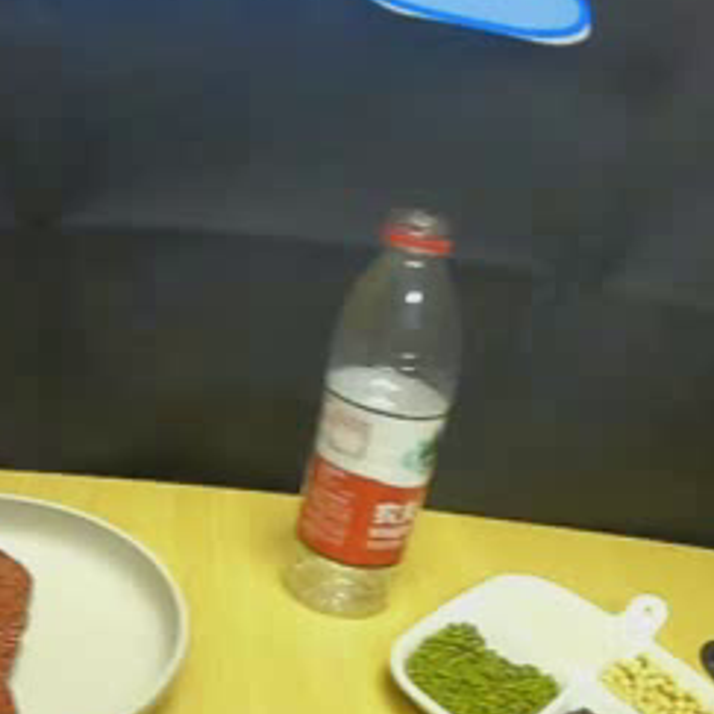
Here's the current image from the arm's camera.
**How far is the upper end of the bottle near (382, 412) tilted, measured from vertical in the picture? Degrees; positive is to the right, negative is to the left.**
13

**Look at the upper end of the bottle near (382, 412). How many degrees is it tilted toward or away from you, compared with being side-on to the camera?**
Toward by 12°.

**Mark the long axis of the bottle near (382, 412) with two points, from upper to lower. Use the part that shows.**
(421, 211) and (326, 612)

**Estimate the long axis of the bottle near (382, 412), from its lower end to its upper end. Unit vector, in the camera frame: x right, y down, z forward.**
x=0.21, y=-0.97, z=-0.13

